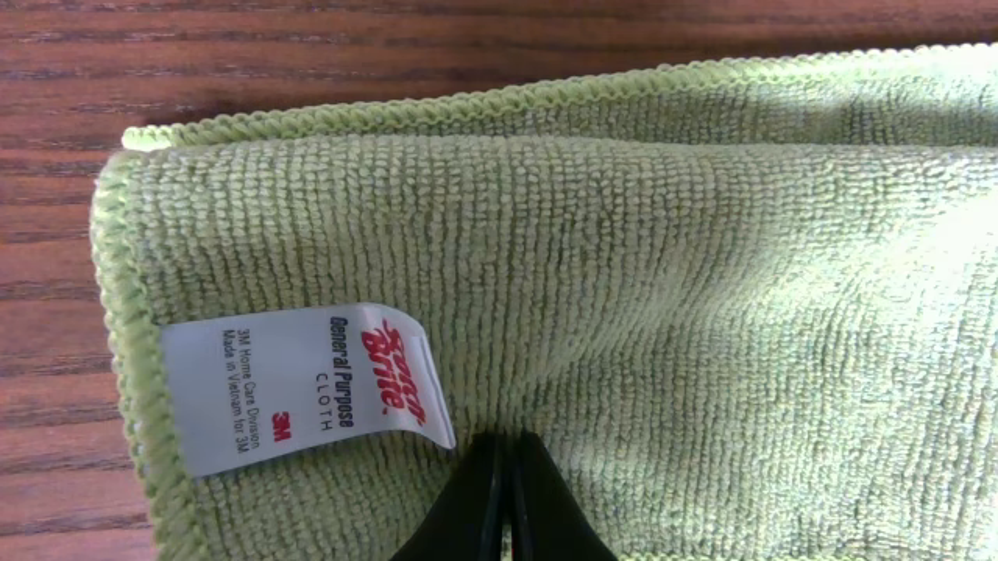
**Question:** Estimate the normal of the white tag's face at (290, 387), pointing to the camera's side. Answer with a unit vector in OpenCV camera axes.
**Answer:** [0.16, 0.02, -0.99]

